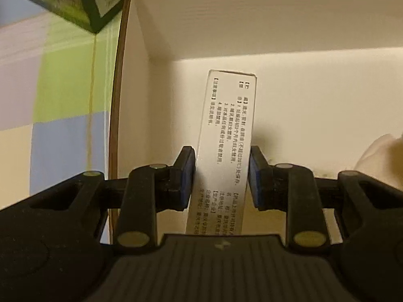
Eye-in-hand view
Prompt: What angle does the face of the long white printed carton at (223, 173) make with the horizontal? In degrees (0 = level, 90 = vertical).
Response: 12°.

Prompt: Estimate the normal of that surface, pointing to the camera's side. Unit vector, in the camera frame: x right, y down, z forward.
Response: [0.02, -0.13, -0.99]

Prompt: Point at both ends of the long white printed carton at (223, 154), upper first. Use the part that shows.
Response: (233, 71) and (213, 237)

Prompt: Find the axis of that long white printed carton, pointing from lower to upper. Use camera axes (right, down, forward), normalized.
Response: [0.13, -0.98, 0.13]

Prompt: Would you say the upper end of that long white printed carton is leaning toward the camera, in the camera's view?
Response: No.

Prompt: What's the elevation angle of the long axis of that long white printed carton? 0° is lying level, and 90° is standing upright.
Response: 11°.

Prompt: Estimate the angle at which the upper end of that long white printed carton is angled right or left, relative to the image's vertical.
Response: 7° right.

